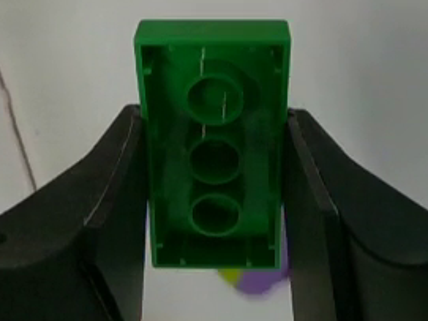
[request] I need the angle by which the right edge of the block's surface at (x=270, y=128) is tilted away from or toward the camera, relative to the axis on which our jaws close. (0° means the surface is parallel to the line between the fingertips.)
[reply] toward by 3 degrees
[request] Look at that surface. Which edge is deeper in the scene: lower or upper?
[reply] lower
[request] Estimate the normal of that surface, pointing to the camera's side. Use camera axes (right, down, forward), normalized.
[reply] x=-0.06, y=0.60, z=-0.80
